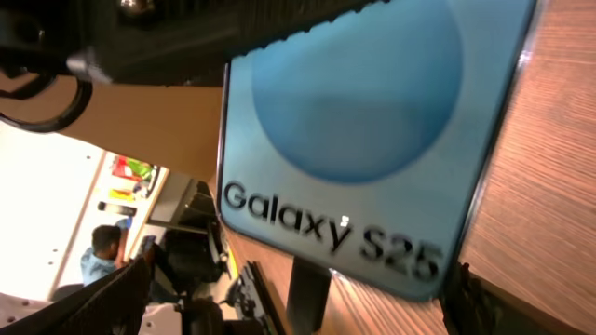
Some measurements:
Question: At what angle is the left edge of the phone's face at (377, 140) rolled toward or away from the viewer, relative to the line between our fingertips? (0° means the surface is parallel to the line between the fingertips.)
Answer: 27° away

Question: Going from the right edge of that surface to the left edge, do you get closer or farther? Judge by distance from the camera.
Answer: Farther

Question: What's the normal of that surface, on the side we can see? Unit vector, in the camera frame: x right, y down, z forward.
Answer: [-0.45, 0.21, -0.87]

